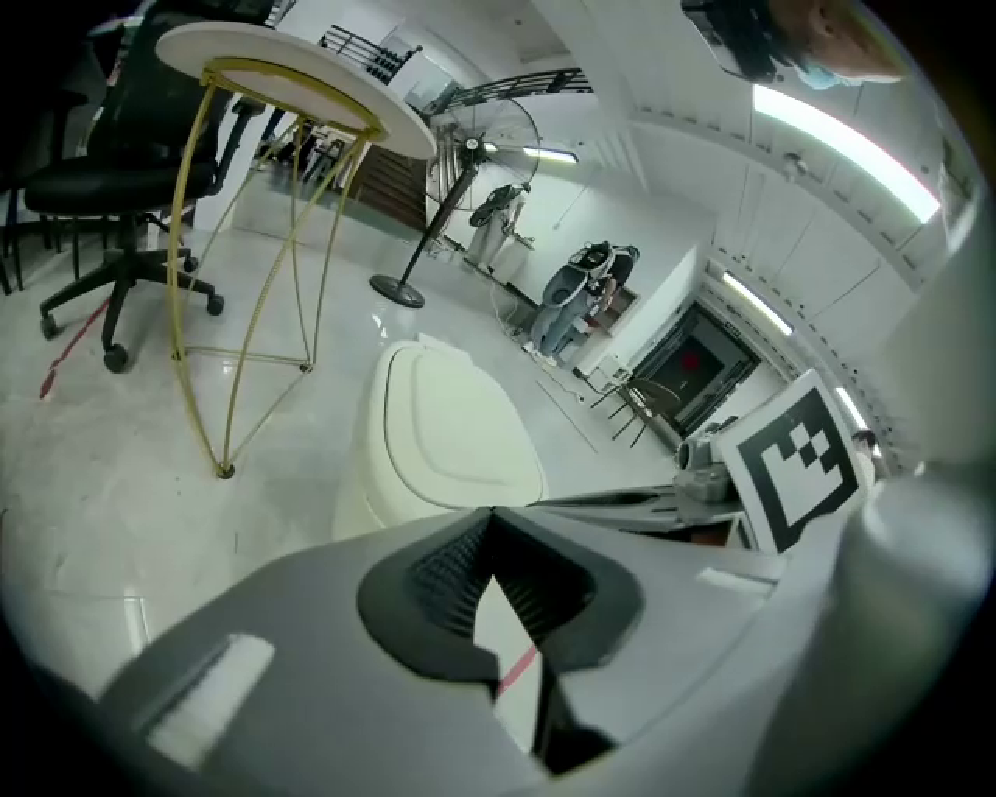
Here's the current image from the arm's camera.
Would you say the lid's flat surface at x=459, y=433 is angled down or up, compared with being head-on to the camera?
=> up
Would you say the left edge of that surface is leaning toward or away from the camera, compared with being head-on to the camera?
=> toward
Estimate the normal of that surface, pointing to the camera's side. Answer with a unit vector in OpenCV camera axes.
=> (0.60, -0.66, -0.46)
